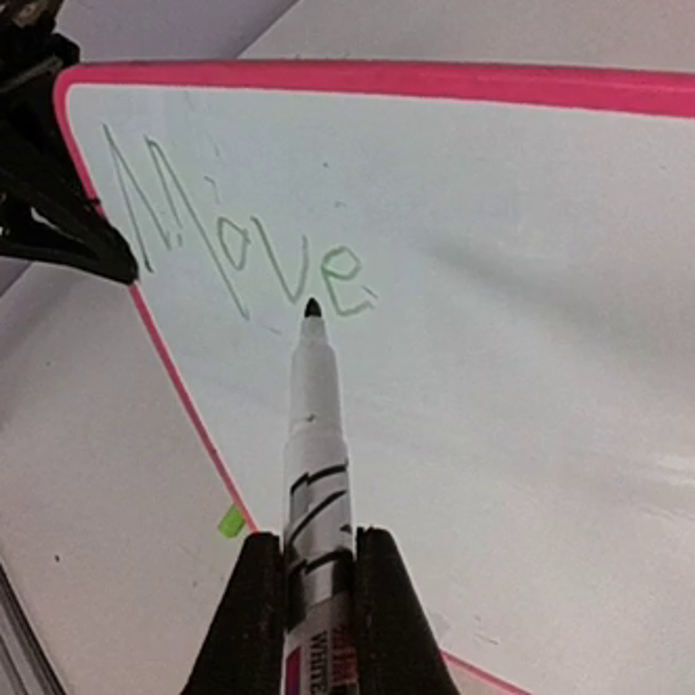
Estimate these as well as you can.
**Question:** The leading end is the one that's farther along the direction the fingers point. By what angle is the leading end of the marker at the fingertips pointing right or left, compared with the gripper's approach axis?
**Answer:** left by 1°

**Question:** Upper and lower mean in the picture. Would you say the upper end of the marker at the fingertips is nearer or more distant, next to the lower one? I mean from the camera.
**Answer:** more distant

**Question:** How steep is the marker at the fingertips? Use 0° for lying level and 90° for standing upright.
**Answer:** 17°

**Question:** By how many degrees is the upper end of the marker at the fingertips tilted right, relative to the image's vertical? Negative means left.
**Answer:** -1

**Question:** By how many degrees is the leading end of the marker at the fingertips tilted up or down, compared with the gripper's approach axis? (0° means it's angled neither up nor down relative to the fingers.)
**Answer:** down by 2°

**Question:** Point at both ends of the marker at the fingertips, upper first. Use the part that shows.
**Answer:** column 315, row 299 and column 319, row 694

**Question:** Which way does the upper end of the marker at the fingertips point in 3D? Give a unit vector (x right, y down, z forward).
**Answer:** [-0.04, -0.59, 0.80]

